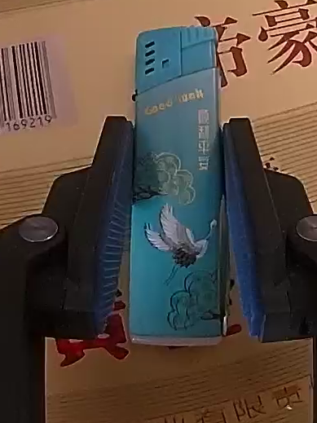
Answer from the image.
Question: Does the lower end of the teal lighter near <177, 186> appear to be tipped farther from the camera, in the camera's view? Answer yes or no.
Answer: no

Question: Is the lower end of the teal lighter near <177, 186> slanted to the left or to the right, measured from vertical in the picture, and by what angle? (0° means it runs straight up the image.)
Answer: 0°

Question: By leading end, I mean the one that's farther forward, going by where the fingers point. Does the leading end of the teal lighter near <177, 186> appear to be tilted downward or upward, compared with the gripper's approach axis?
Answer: upward

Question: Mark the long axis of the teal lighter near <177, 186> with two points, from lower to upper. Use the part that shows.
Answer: <177, 345> and <177, 26>

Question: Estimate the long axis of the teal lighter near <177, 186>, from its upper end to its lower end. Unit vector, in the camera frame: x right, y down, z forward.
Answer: (-0.01, 0.99, -0.10)

